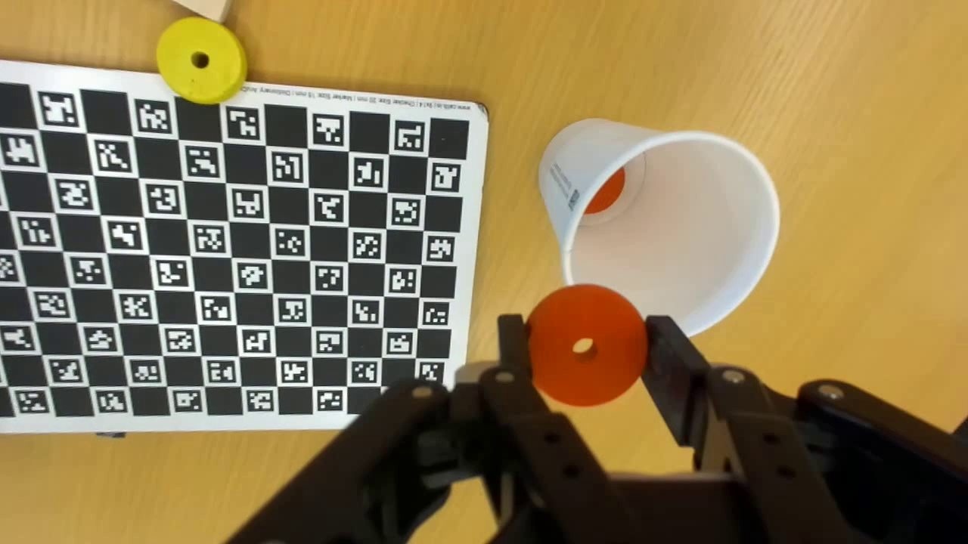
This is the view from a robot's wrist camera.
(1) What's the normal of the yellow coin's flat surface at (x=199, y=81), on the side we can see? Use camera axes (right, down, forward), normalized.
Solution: (0.13, 0.18, -0.97)
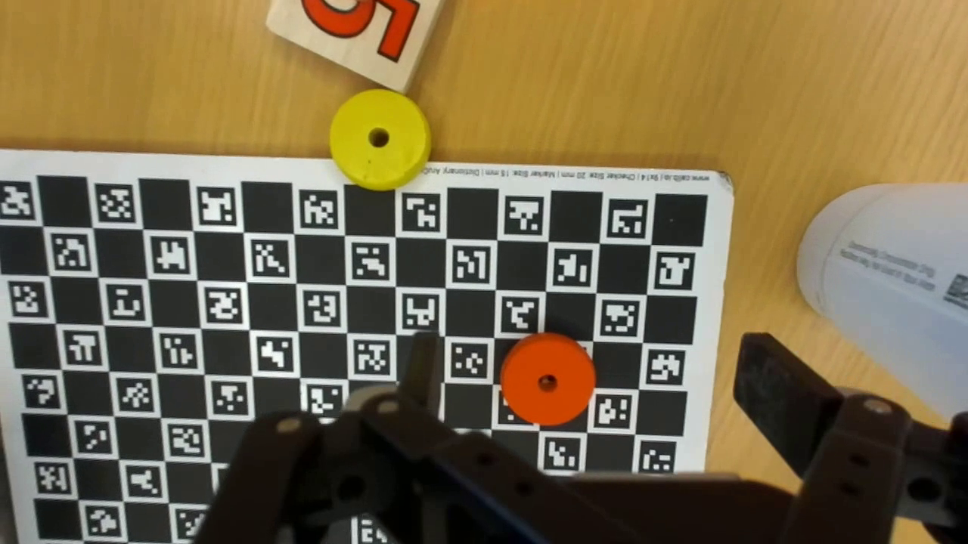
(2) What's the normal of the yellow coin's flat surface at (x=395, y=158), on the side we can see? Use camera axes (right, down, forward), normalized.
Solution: (-0.02, -0.02, -1.00)
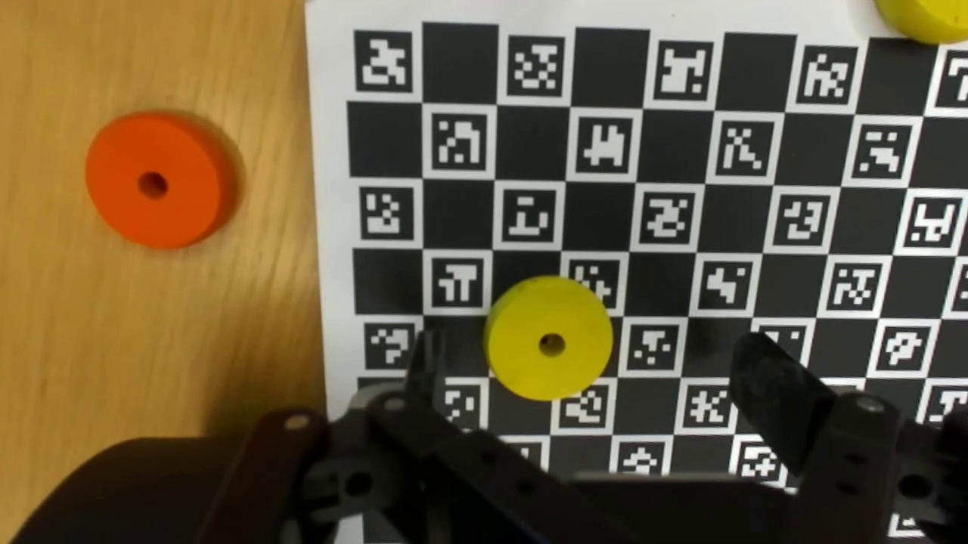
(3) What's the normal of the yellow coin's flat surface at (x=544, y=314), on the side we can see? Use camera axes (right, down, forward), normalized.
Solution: (0.04, 0.23, -0.97)
